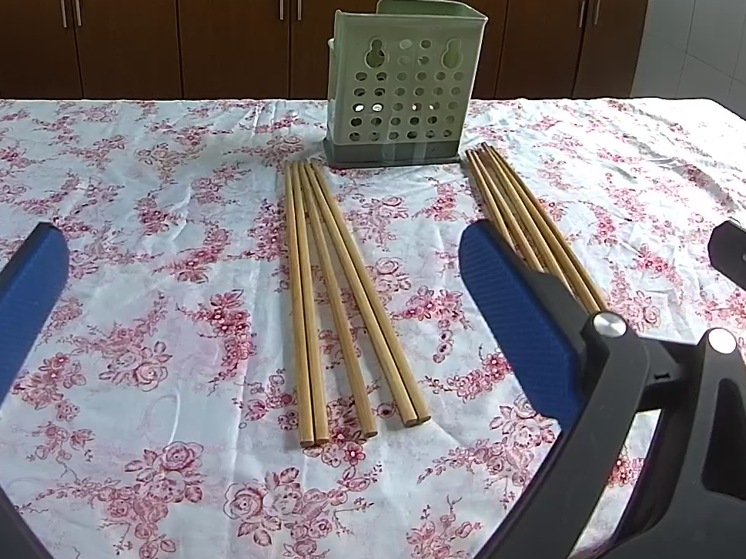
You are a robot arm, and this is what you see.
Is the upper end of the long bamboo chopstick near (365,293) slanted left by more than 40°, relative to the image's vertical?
No.
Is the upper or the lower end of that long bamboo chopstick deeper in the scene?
The upper end.
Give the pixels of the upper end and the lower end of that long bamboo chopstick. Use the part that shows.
(311,161) and (418,424)
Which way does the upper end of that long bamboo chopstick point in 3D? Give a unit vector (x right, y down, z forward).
(-0.31, -0.69, 0.66)
